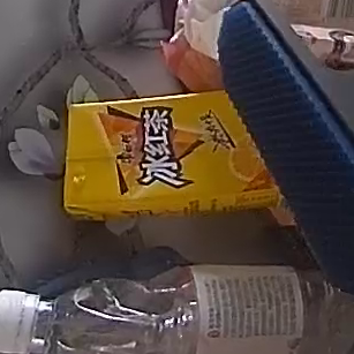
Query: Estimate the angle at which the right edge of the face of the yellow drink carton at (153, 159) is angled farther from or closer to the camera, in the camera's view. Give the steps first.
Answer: Normal (right, down, forward): (0.05, -0.25, -0.97)
Result: 1 degree farther.
